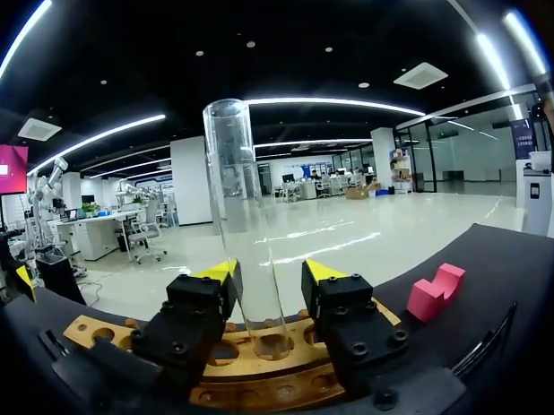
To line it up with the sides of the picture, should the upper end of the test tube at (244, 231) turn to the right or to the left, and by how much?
Turn it right by 12°.

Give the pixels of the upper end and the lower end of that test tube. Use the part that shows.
(224, 99) and (278, 359)

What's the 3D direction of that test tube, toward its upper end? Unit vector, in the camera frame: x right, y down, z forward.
[-0.18, -0.98, -0.06]

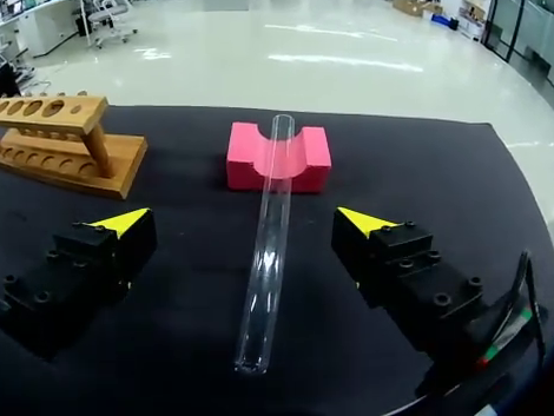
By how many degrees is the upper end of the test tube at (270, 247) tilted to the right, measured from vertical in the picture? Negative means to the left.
7

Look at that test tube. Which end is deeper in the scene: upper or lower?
Upper.

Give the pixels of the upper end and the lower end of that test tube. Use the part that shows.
(283, 114) and (250, 374)

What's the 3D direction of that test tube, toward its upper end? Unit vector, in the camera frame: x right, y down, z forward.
[0.09, -0.92, 0.38]

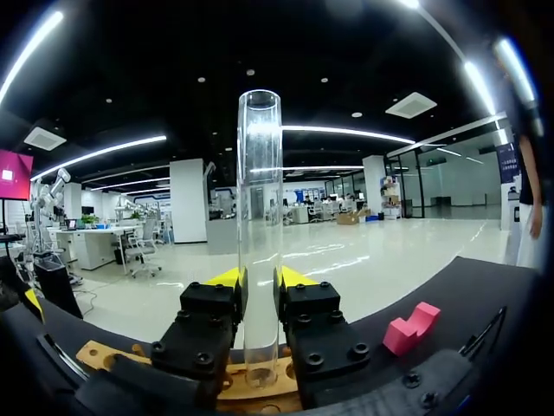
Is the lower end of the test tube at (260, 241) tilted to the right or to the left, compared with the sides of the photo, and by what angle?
0°.

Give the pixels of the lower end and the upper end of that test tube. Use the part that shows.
(262, 387) and (261, 90)

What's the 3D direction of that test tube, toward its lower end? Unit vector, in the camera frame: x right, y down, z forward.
[0.01, 1.00, -0.03]

